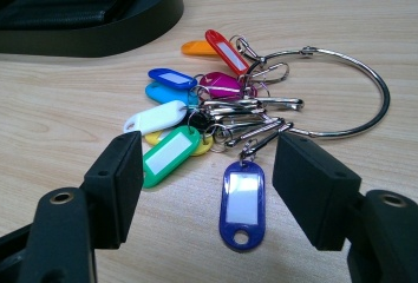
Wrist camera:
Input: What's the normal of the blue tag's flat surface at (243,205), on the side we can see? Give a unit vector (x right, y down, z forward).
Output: [-0.14, -0.61, -0.78]
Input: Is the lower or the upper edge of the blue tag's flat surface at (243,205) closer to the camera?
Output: the lower edge
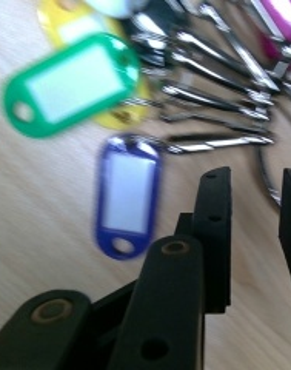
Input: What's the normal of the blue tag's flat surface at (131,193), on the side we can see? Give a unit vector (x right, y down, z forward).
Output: [-0.11, 0.31, -0.94]
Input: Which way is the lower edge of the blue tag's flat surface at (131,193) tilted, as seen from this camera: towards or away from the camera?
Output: away from the camera
